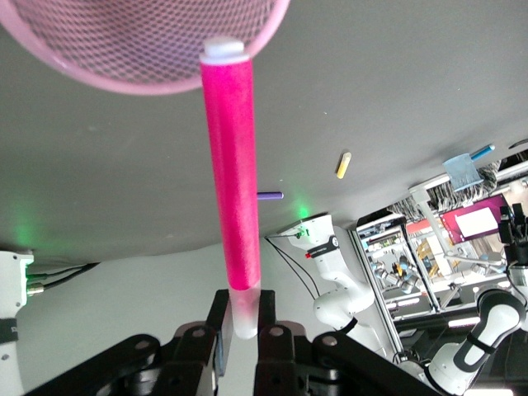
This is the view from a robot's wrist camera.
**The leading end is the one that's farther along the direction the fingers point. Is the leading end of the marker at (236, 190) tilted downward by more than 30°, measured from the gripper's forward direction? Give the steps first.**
Ends: lower (248, 338); upper (224, 37)
Axis, upper to lower (right, down, forward): x=0.01, y=0.77, z=0.64
Fingers: x=0.01, y=-0.08, z=1.00
Result: Yes.

